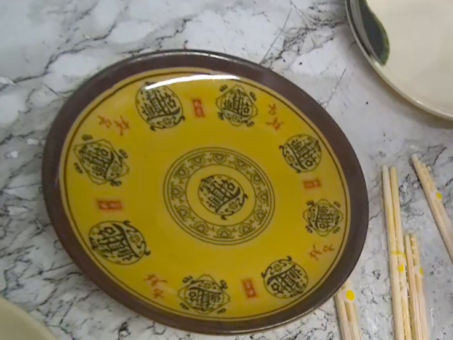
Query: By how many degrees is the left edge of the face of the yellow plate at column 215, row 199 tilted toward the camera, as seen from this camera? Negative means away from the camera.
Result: 5
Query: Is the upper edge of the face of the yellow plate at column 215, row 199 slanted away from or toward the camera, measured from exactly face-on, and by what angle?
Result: 30° away
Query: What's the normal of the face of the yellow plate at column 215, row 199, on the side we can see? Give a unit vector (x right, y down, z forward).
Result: x=0.11, y=-0.55, z=-0.83
